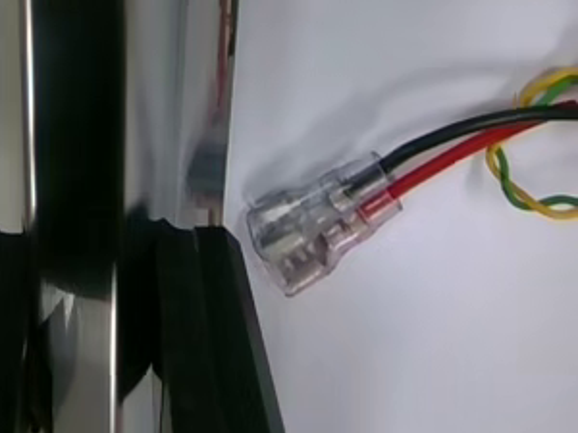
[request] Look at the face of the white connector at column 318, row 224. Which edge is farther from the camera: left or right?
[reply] Right.
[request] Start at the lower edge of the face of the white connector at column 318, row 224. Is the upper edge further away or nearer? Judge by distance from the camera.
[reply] Nearer.
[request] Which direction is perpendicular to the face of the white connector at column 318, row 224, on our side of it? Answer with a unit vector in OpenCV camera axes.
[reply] (0.09, 0.65, -0.76)
